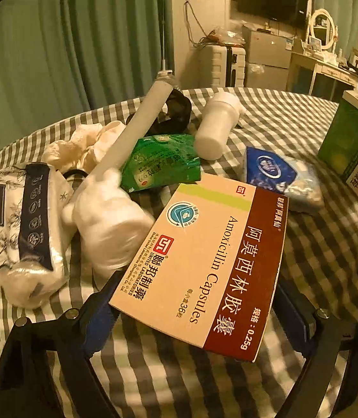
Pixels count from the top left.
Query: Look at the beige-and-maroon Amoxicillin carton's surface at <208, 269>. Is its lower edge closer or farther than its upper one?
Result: Closer
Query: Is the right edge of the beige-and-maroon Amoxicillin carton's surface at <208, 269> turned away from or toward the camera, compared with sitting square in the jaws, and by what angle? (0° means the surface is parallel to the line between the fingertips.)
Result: Toward the camera by 2°
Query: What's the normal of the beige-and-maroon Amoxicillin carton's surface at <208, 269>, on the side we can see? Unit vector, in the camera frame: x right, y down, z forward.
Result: (-0.09, -0.67, -0.74)
